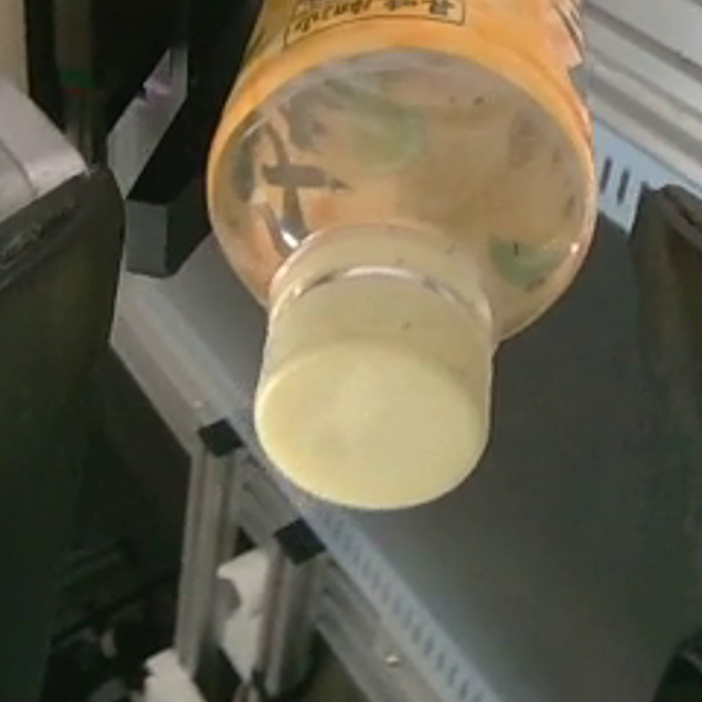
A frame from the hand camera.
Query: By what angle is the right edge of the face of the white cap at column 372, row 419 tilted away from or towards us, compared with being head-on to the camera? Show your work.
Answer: Normal (right, down, forward): (-0.15, 0.57, -0.81)
Result: Towards by 10°.
